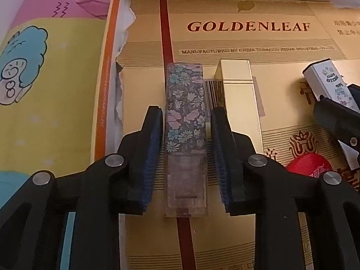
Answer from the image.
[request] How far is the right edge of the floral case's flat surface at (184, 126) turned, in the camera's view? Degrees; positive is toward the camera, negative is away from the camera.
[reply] -5
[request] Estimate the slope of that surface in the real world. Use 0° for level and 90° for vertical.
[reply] 5 degrees
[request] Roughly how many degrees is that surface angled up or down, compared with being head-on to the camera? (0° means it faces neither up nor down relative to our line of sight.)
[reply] up by 19 degrees
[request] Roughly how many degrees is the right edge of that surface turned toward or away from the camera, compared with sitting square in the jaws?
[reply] away from the camera by 5 degrees
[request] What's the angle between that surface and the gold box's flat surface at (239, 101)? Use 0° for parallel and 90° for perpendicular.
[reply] 1 degree
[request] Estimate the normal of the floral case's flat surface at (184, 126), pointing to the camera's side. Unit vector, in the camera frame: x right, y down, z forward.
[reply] x=0.06, y=-0.29, z=-0.95
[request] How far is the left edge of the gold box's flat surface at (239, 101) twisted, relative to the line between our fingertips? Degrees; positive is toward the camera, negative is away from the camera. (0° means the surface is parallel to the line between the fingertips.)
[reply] 3
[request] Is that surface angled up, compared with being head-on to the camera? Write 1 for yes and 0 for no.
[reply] 1
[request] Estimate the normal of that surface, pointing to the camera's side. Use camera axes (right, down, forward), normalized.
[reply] x=0.04, y=-0.28, z=-0.96
